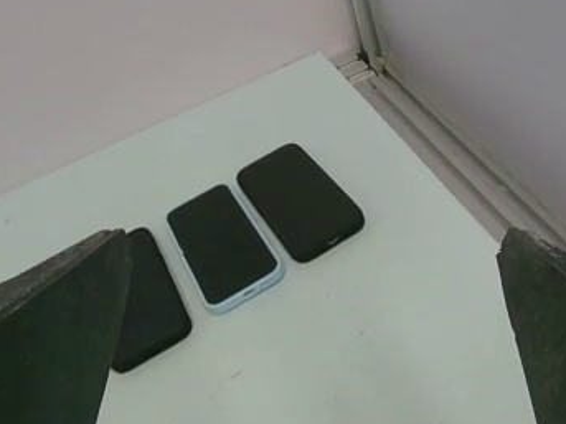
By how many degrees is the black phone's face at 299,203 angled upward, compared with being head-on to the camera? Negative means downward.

45

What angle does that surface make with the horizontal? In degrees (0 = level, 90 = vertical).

1°

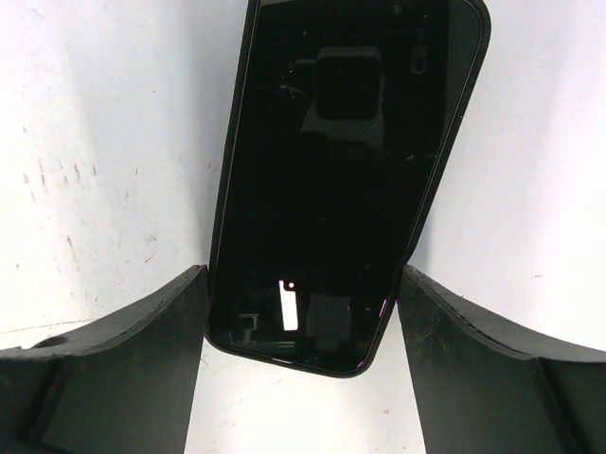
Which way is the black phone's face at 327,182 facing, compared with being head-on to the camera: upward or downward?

Down

